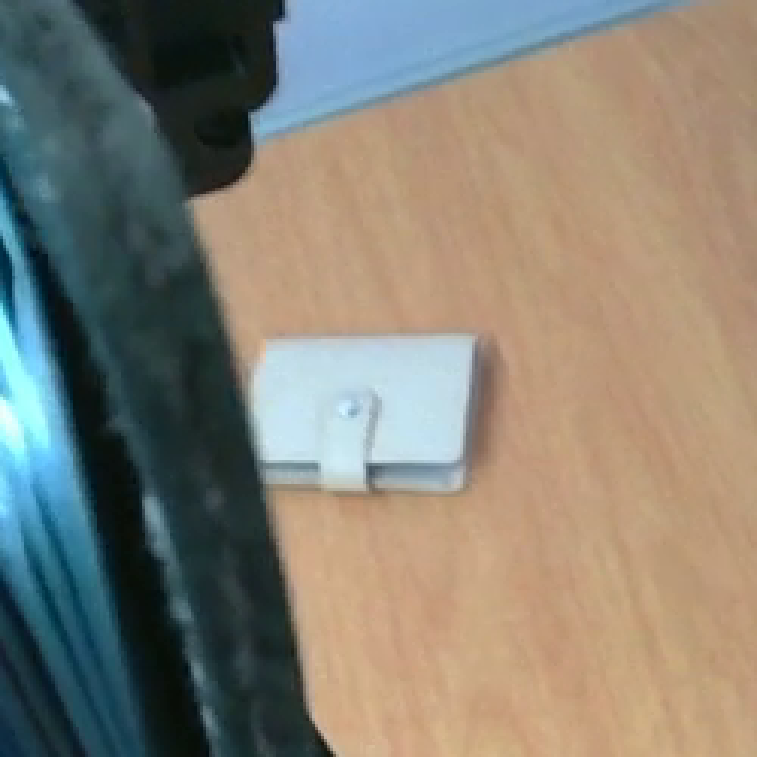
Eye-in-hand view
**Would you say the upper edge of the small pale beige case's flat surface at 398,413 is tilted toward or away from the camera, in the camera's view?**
Away from the camera.

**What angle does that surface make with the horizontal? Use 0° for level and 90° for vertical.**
2°.

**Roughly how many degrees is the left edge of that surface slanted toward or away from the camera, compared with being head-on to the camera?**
14° away from the camera.

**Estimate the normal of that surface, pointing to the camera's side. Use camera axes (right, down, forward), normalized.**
(-0.22, -0.58, -0.78)

